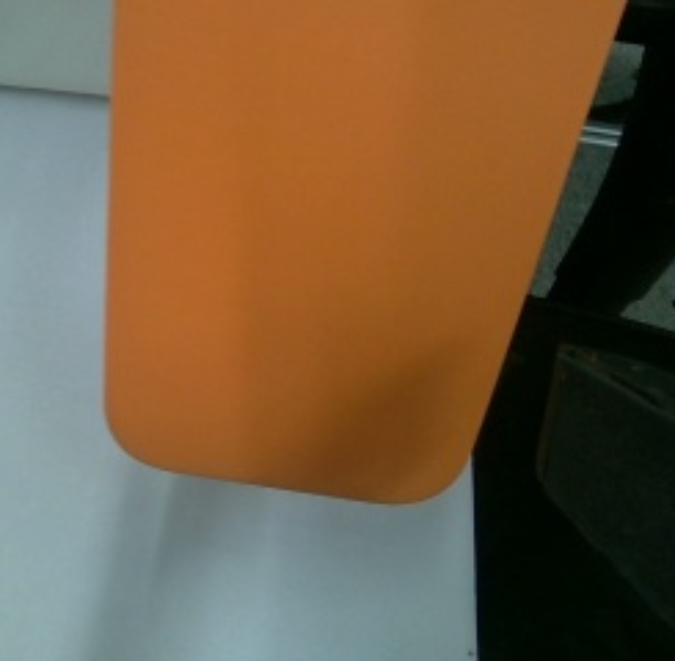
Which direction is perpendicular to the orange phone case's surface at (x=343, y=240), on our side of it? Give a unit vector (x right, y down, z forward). [0.08, 0.43, -0.90]
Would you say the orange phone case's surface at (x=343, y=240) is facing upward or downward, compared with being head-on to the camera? Downward.
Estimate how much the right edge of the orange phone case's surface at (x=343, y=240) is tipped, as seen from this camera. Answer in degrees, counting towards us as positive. -6
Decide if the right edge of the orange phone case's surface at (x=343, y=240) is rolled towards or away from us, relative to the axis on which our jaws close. Towards us.
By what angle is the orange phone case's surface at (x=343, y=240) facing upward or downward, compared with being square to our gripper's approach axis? 8 degrees downward.
